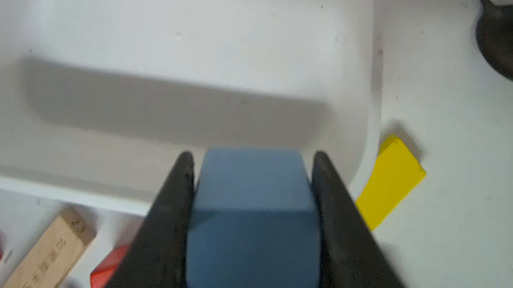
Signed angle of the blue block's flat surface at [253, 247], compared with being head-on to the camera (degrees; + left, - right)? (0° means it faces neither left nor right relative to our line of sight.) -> -2
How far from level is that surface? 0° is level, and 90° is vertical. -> 5°
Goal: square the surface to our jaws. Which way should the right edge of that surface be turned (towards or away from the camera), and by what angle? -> turn it towards the camera by 2°
